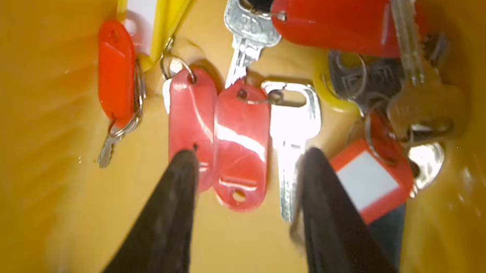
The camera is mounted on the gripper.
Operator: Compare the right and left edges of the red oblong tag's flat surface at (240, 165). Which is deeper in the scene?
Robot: left
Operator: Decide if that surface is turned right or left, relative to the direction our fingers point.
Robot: left
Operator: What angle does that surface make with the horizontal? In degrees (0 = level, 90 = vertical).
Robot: 4 deg
